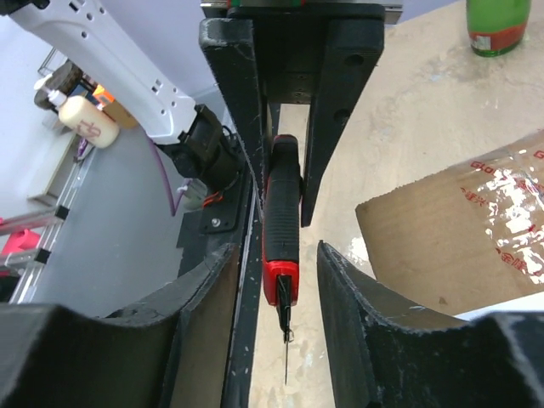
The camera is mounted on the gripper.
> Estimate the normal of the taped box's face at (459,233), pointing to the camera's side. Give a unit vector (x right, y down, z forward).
[-0.52, -0.47, -0.72]
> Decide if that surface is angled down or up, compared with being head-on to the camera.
up
